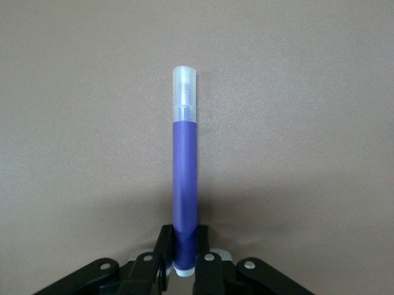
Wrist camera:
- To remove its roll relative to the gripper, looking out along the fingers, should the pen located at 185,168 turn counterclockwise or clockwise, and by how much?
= turn it 1° CCW
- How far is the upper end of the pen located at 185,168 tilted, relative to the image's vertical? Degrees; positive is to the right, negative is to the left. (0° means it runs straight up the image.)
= 0
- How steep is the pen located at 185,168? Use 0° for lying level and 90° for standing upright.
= 2°
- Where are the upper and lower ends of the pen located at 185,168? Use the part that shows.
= 184,66 and 185,276
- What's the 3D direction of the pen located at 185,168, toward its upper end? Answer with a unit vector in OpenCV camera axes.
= x=-0.01, y=-1.00, z=0.05
